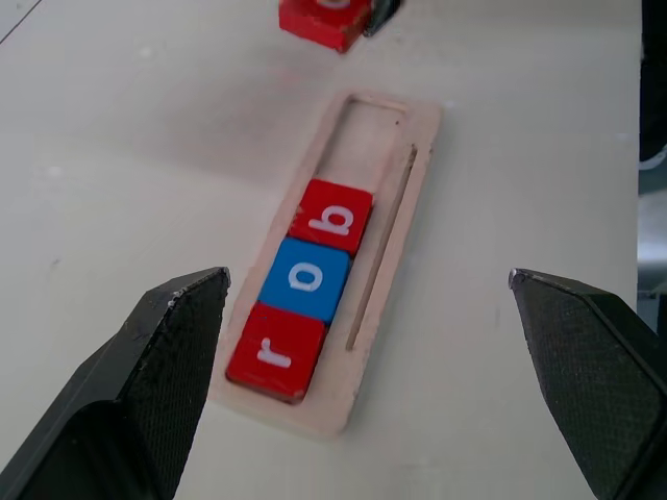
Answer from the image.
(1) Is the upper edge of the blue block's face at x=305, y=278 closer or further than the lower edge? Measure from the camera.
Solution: Further
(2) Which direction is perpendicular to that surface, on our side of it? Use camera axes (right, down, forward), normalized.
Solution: [-0.02, -0.43, -0.90]
